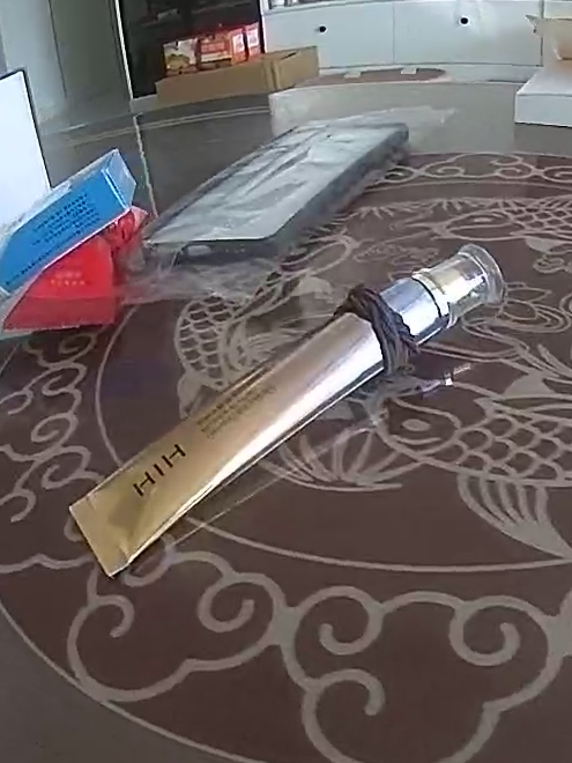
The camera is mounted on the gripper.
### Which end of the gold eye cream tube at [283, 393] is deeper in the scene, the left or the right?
The right end

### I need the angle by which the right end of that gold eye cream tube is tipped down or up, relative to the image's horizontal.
Up by 35°

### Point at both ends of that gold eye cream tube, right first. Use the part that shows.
[494, 261] and [87, 548]

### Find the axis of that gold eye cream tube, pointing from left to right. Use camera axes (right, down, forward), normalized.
x=0.81, y=-0.54, z=0.23

